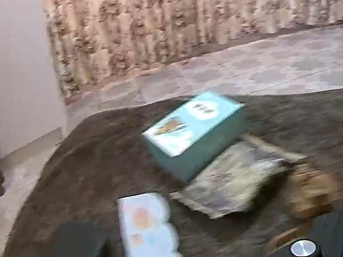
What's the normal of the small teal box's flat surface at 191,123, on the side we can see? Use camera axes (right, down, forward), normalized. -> x=-0.28, y=-0.77, z=-0.57
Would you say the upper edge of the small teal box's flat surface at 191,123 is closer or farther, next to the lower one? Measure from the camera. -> farther
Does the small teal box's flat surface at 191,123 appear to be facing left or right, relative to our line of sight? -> left
